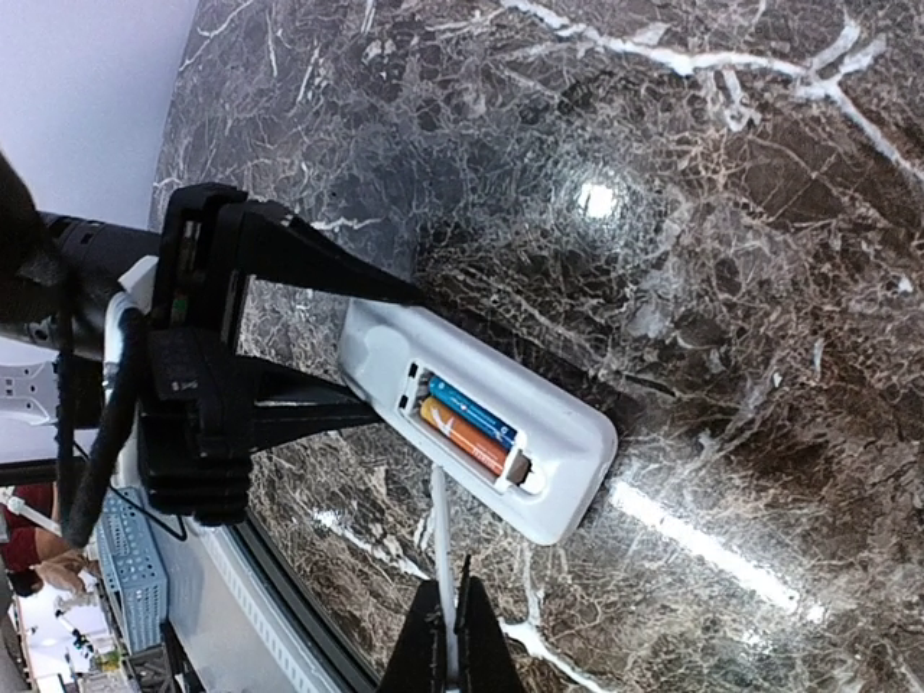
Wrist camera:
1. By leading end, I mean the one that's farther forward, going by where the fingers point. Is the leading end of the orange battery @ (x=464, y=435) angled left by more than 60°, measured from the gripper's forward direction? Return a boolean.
False
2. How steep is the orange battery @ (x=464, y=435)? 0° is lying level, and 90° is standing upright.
1°
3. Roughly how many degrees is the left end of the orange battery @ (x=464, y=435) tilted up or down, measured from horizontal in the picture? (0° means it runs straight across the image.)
Up by 37°
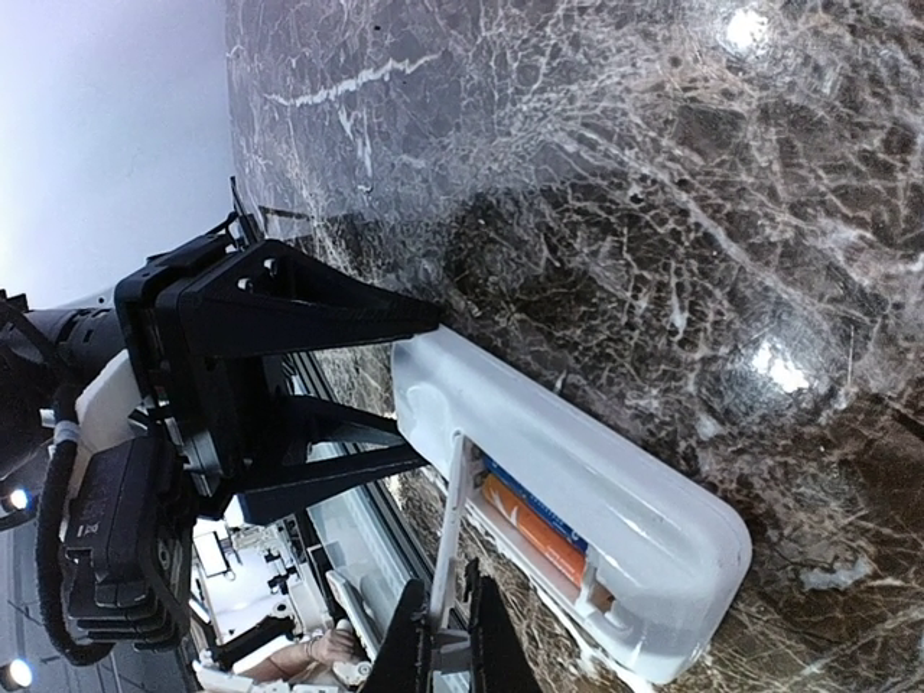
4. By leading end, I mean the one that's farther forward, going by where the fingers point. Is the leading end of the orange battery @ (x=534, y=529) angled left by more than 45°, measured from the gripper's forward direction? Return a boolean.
False
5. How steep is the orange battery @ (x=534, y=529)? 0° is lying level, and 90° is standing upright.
1°
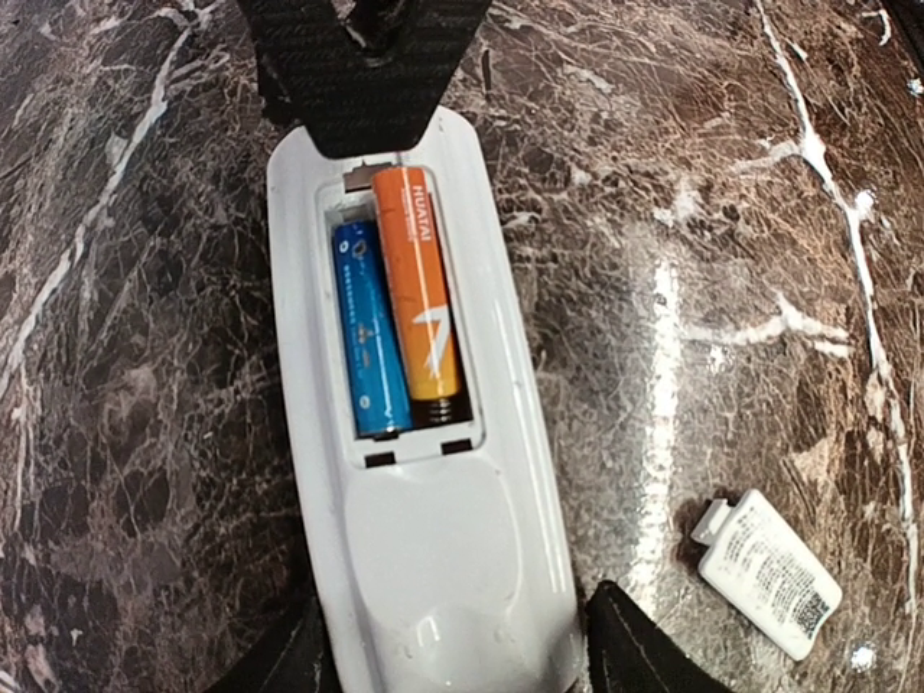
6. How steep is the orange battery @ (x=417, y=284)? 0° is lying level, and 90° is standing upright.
13°
